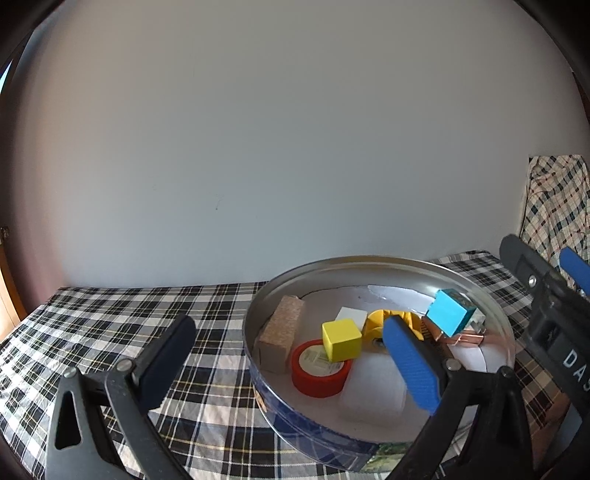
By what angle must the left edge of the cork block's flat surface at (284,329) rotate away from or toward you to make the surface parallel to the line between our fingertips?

turn it 7° away from me

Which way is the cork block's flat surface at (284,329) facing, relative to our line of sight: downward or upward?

up

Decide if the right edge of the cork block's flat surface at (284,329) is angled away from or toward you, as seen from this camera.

away

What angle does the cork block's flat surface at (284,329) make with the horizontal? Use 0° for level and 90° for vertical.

13°

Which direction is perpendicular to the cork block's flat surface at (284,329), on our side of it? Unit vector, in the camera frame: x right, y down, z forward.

[0.15, -0.92, -0.36]

